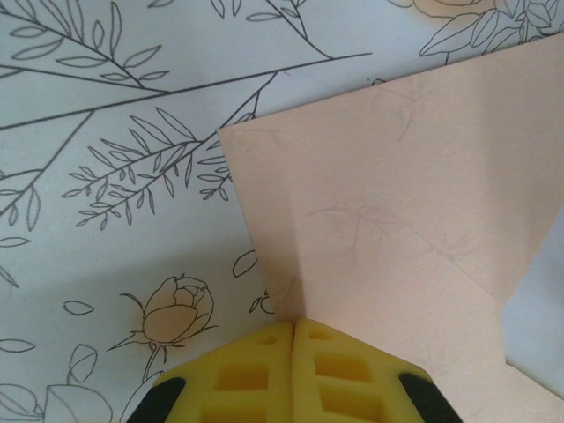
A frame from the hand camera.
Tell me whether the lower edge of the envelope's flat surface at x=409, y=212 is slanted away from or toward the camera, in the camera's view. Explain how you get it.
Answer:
Normal (right, down, forward): [0.22, 0.17, -0.96]
Result: Away from the camera
